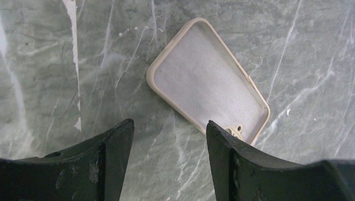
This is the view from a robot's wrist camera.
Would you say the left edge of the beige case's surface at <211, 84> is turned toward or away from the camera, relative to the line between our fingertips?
Toward the camera.
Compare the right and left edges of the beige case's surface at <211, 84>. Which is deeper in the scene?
The right edge.
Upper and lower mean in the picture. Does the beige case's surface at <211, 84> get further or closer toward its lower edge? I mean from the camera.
Further.
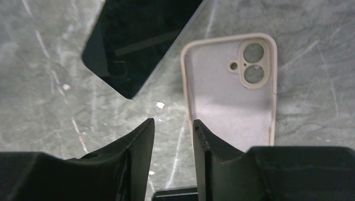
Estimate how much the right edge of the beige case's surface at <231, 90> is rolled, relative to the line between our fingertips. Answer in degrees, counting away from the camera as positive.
-12
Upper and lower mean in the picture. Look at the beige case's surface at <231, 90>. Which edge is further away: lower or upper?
The lower edge.
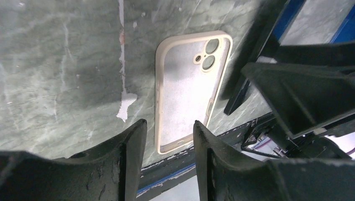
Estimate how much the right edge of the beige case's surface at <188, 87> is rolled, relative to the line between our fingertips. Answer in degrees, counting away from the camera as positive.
33
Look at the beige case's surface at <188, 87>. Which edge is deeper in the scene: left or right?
The right edge.
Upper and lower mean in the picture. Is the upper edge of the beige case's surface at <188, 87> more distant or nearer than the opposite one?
Nearer.
